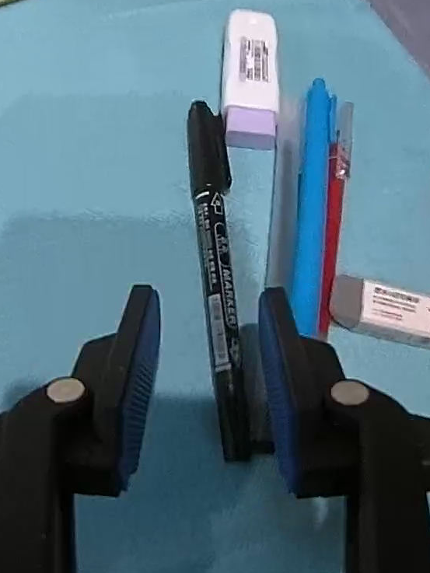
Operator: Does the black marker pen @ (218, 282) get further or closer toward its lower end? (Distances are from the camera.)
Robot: Closer.
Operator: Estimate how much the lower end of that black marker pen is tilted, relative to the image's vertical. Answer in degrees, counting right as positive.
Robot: 6
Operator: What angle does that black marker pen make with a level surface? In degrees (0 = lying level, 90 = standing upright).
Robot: 1°.
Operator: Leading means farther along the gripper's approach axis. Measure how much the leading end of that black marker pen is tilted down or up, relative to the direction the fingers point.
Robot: Up by 39°.
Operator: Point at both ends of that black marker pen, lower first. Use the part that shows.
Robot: (236, 461) and (201, 101)
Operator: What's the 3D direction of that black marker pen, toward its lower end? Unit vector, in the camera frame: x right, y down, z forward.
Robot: (0.08, 0.92, -0.39)
